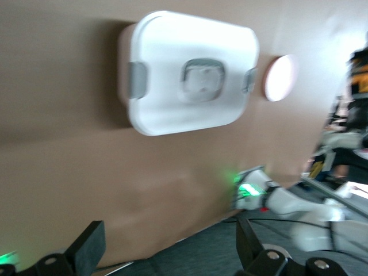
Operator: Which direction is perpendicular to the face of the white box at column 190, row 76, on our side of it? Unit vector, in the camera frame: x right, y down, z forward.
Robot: (0.56, 0.39, -0.73)
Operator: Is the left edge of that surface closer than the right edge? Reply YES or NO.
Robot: YES
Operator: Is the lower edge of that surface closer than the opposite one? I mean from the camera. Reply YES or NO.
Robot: NO
